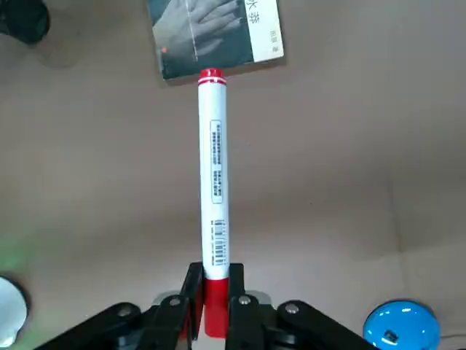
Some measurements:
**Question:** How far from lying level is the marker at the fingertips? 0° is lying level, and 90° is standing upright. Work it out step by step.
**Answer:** Ends: upper (x=210, y=68); lower (x=217, y=337)
Axis, lower to upper (right, down, forward): x=-0.03, y=-1.00, z=0.07
Up: x=-0.08, y=0.18, z=-0.98
Result: 14°.

